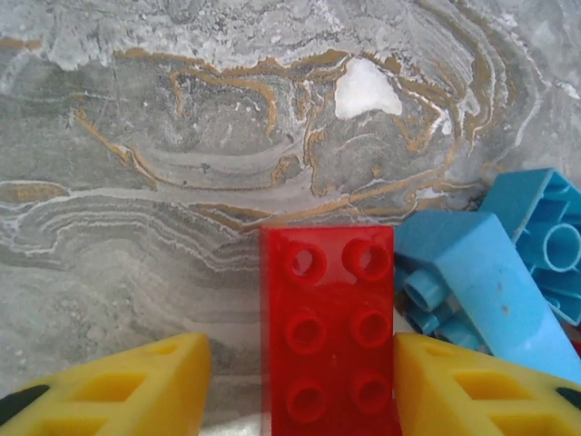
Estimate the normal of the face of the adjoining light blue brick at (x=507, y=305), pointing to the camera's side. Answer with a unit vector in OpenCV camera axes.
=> x=0.16, y=0.06, z=-0.99
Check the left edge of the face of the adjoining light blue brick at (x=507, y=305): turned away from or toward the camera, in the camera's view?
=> Toward the camera.
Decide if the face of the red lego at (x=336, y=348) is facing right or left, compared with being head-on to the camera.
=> Right.
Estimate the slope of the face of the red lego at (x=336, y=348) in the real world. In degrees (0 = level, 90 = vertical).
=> 3°.
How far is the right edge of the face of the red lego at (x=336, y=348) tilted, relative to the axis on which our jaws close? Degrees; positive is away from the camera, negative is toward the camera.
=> 11
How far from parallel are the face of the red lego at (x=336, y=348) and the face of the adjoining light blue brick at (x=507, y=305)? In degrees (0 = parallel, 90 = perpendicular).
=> 3°.
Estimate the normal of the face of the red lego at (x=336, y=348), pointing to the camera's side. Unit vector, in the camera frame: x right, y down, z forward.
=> x=0.16, y=0.02, z=-0.99
